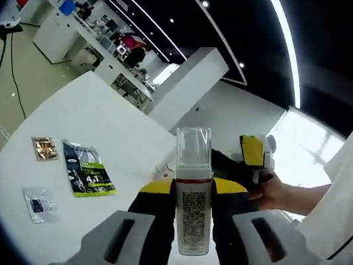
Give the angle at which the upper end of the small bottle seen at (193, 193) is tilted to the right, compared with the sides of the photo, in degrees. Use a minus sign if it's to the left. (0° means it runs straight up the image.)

-1

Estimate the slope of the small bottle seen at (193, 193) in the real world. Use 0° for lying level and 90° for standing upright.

44°

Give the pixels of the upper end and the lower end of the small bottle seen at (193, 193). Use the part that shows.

(193, 128) and (194, 255)

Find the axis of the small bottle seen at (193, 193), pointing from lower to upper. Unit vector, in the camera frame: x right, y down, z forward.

[0.01, -0.99, 0.11]

